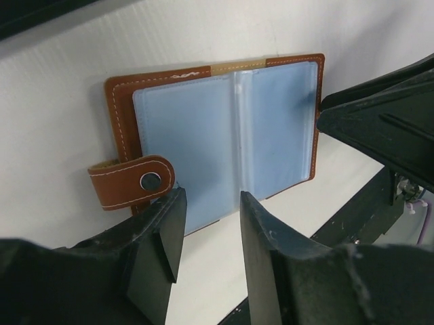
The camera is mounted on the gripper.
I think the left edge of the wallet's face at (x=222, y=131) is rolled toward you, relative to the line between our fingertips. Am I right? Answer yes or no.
Yes

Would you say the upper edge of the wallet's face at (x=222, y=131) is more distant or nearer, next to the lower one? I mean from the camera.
Nearer

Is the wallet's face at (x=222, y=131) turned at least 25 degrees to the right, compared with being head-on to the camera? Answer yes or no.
Yes

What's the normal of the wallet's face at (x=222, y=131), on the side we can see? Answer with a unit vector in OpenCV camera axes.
x=0.54, y=0.32, z=-0.78

